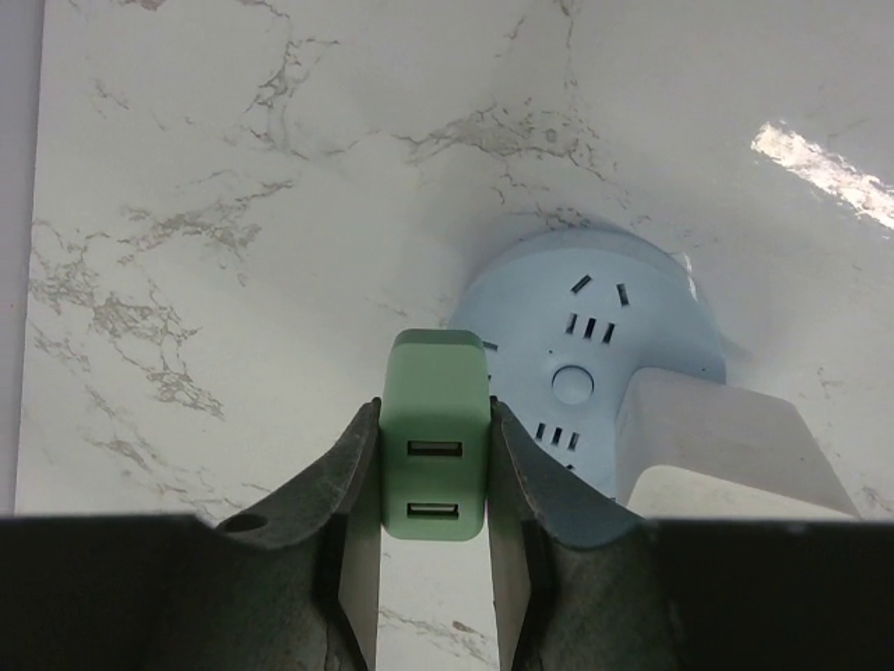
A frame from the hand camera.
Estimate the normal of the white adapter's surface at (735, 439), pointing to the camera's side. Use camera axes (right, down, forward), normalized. [0.14, -0.89, -0.43]
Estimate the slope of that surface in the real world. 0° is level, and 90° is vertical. 88 degrees
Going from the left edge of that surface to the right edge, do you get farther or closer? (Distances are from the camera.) farther
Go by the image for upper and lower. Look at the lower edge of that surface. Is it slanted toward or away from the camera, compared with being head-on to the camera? toward
